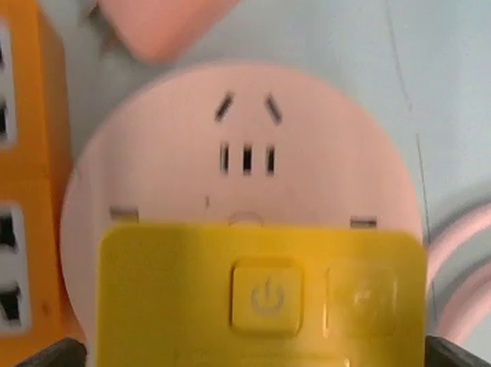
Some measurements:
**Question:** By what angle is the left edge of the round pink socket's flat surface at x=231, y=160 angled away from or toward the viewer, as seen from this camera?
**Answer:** toward by 3°

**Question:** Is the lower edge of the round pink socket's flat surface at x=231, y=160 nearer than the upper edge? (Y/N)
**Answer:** Y

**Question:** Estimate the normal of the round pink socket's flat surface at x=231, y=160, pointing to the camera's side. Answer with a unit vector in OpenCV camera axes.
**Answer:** x=0.08, y=-0.20, z=-0.98

